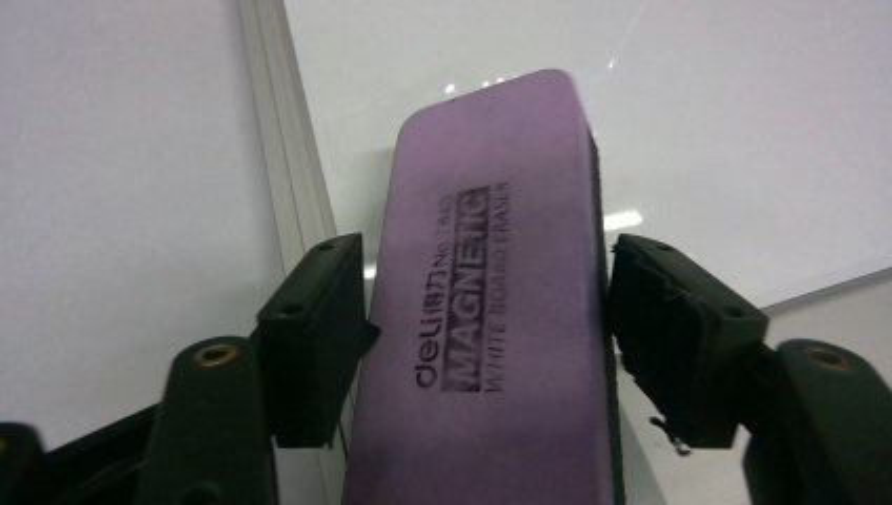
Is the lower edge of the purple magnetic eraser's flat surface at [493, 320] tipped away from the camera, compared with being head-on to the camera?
nope
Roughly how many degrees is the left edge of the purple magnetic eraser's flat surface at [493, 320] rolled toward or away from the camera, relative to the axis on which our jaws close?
25° away from the camera
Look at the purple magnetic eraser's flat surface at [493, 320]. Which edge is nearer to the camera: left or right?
the right edge
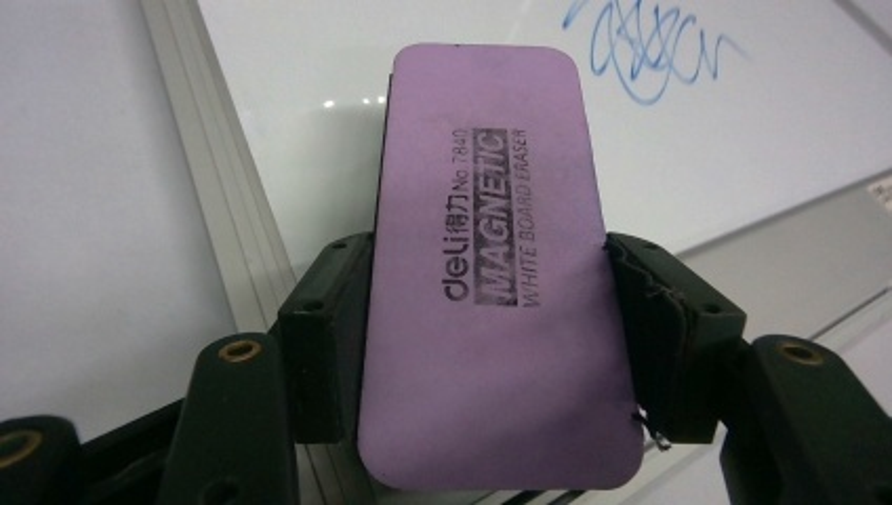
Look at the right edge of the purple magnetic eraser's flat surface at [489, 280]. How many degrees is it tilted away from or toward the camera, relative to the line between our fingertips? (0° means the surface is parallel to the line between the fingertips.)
2° away from the camera
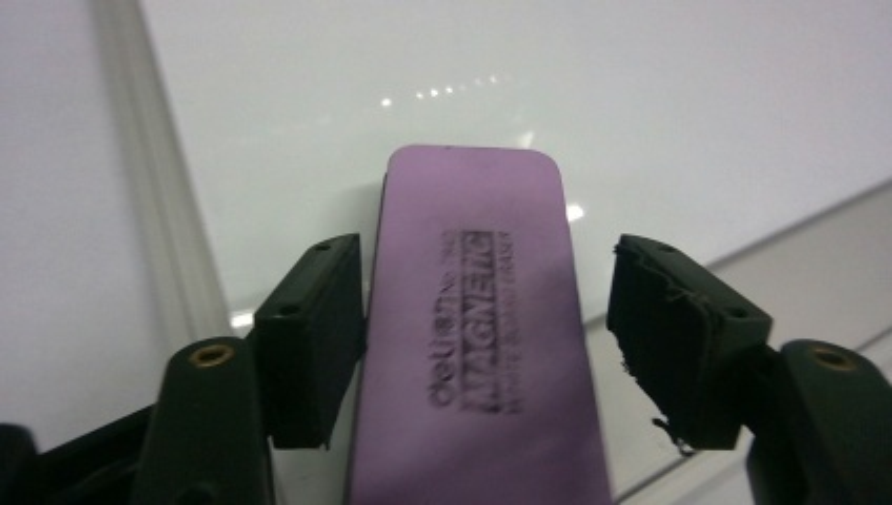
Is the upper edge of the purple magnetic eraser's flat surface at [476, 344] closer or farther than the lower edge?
farther
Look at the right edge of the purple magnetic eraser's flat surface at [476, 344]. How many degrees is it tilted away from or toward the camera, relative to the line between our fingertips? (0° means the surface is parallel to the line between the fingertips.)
3° away from the camera
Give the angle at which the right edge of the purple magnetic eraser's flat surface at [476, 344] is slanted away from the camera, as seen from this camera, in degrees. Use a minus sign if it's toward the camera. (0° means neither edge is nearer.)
6
